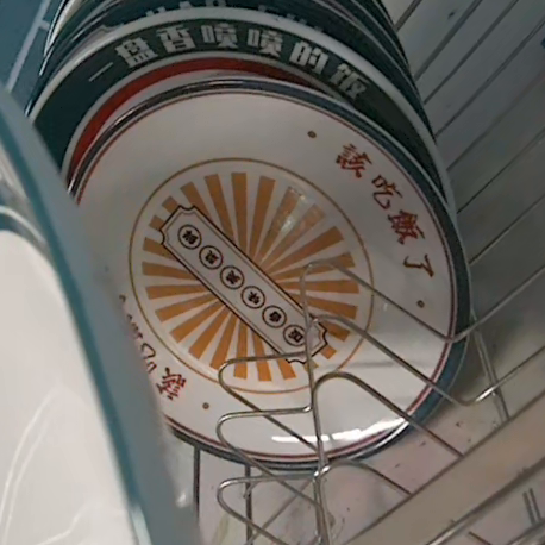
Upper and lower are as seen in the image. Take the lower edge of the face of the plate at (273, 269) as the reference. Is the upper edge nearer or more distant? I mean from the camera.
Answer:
nearer
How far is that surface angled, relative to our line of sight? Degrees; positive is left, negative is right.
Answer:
14
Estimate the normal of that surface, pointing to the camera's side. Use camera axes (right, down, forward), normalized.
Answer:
(-0.23, 0.39, -0.89)
